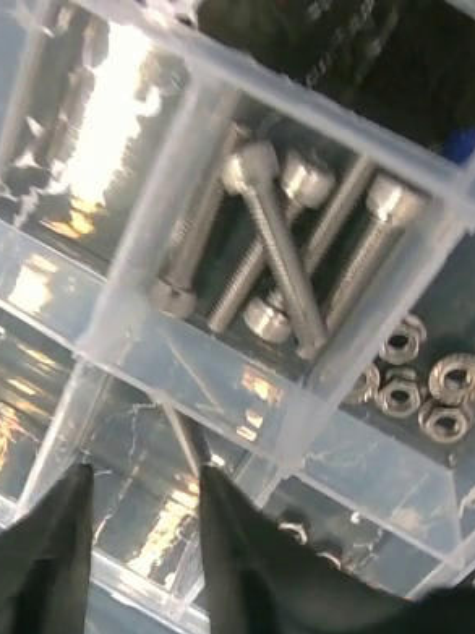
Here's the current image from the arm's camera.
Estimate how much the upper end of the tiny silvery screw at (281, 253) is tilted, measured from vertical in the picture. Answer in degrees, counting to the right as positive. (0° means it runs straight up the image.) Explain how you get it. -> Ends: upper (240, 148); lower (320, 354)
Result: -21
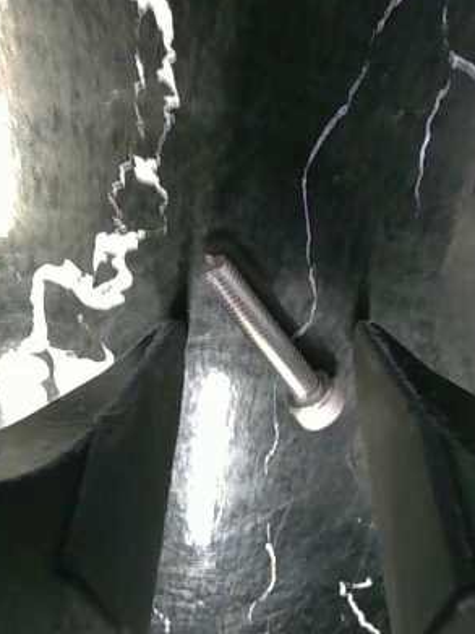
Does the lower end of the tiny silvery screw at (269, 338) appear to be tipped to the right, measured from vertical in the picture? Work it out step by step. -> Ends: lower (332, 422); upper (207, 256)
Result: yes
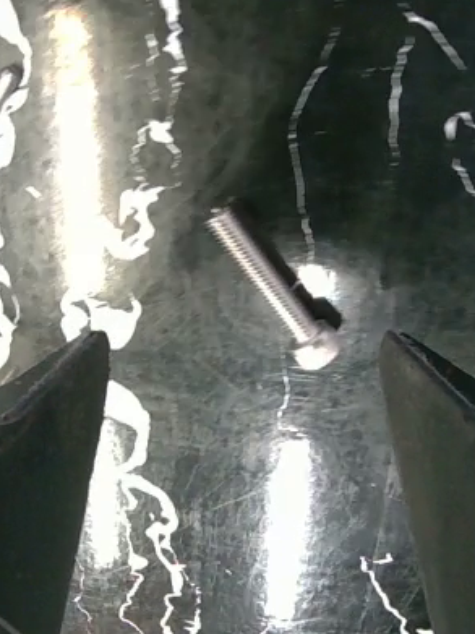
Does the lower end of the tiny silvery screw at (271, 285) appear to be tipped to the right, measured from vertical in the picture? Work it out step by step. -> Ends: lower (331, 361); upper (213, 211)
Result: yes
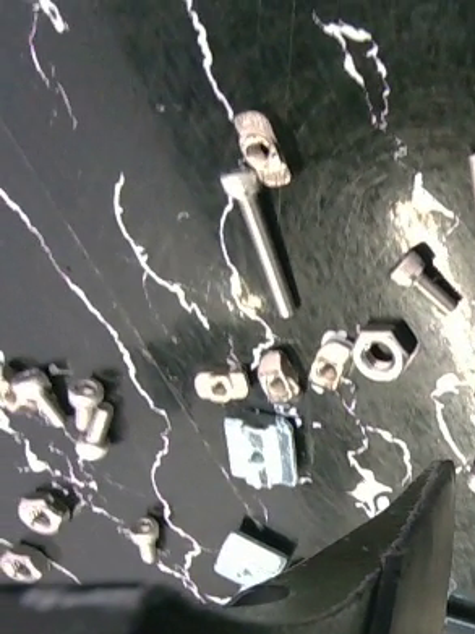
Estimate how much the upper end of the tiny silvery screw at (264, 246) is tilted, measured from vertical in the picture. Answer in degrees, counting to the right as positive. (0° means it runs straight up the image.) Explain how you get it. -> Ends: upper (237, 170); lower (289, 317)
Result: -20
